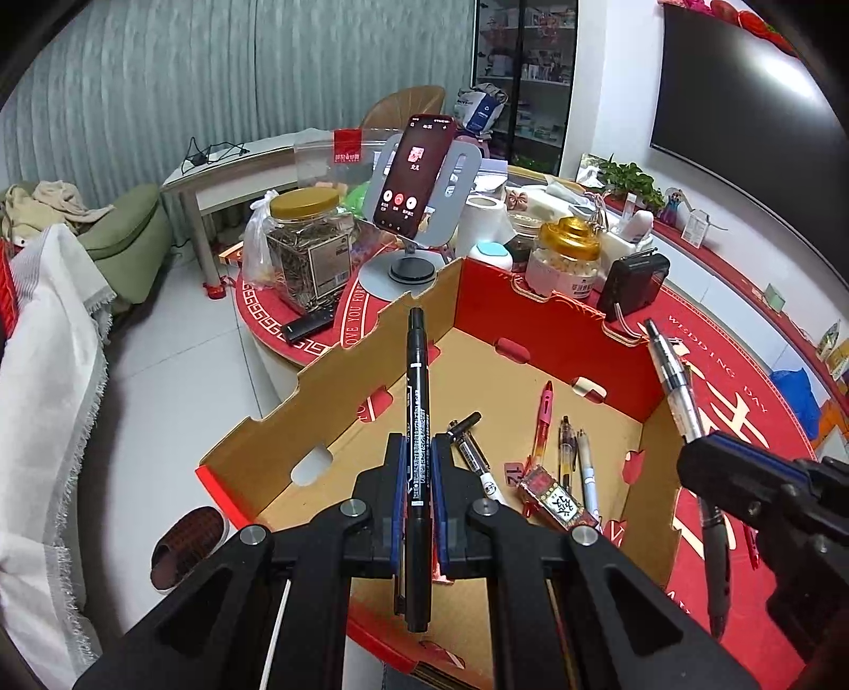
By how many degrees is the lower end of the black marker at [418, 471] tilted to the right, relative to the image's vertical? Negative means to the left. 0
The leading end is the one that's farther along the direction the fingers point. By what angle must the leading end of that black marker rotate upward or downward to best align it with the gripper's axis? Turn it down by 42 deg.
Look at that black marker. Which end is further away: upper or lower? Upper.
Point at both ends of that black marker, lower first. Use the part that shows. [418, 631] and [417, 307]
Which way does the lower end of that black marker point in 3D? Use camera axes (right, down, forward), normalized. [0.02, 0.81, -0.59]
